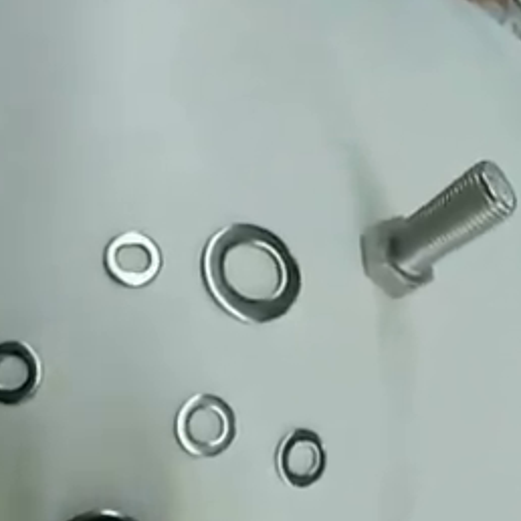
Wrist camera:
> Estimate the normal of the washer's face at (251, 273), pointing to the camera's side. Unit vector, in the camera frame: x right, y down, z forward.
(0.36, -0.41, -0.84)
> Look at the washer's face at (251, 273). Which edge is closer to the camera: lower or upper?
lower
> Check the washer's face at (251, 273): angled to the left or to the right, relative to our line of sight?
right
